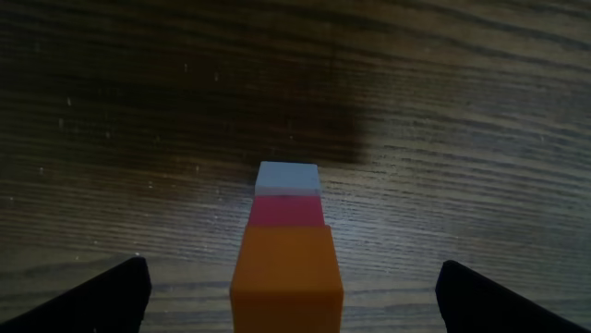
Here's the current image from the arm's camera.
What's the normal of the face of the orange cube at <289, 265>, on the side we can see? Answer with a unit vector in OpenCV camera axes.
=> (0.03, -0.92, -0.39)
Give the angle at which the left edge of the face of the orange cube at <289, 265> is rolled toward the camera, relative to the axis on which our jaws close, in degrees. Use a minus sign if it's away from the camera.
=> 0
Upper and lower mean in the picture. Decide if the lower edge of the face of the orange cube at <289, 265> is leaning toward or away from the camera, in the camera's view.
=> Toward the camera
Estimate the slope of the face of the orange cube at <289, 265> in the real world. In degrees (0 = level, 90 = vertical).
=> 87°
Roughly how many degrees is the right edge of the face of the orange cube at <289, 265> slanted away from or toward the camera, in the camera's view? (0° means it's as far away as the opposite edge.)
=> Away from the camera by 2°
